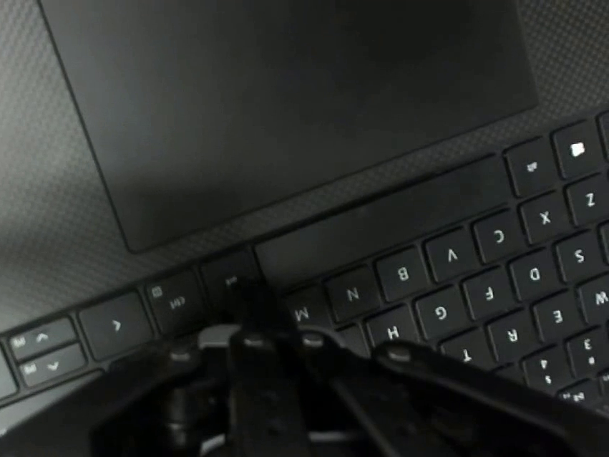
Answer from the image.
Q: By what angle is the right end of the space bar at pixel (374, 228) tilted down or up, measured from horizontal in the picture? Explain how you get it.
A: Ends: right (507, 176); left (262, 272)
Result: 21° up
